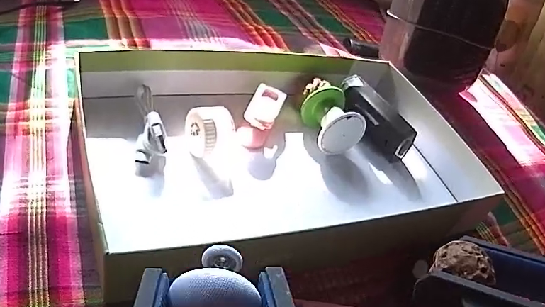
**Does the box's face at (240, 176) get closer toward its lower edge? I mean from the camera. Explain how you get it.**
Normal (right, down, forward): [0.29, -0.72, -0.63]
Result: Yes

